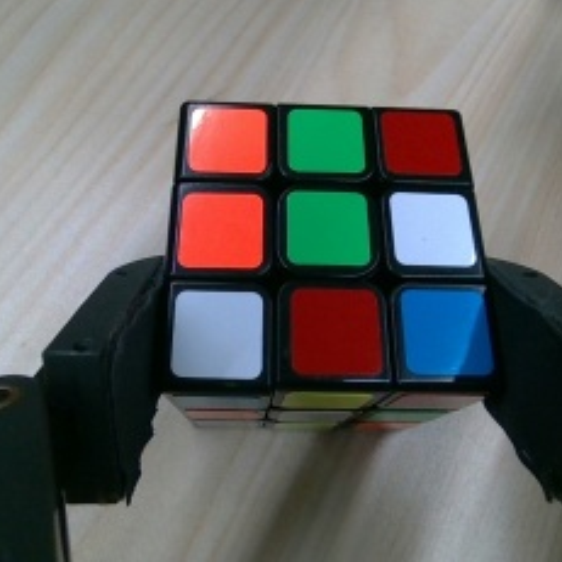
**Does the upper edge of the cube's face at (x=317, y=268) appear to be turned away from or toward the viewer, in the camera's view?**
away

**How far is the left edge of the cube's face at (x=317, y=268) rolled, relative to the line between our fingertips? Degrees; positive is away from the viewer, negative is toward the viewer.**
-1

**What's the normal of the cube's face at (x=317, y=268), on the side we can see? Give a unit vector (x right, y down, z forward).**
(0.03, -0.35, -0.94)

